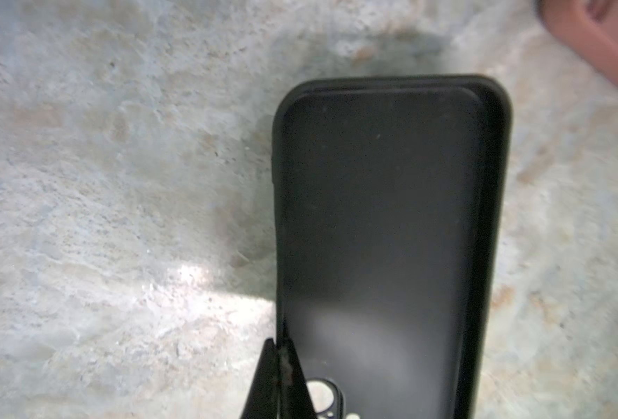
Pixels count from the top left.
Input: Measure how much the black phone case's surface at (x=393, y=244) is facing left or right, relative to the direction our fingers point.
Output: left by 1 degree
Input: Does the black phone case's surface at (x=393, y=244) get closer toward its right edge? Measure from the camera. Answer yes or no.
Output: no
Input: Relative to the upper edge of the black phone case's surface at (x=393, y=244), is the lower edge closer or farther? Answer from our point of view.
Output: farther
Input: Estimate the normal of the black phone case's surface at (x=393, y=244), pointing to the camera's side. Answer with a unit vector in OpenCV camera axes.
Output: x=0.12, y=0.24, z=-0.96
